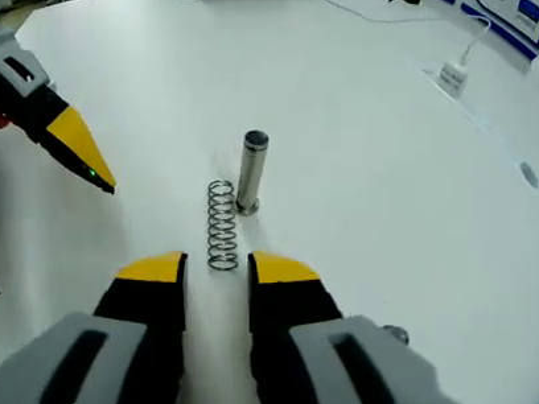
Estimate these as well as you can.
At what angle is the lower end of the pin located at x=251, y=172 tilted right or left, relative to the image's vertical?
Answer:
Left by 10 deg.
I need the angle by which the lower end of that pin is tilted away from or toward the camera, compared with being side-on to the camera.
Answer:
Away by 53 deg.
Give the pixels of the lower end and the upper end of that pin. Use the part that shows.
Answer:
x=243, y=214 and x=257, y=130
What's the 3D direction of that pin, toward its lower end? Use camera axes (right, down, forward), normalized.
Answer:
x=-0.16, y=0.54, z=0.83
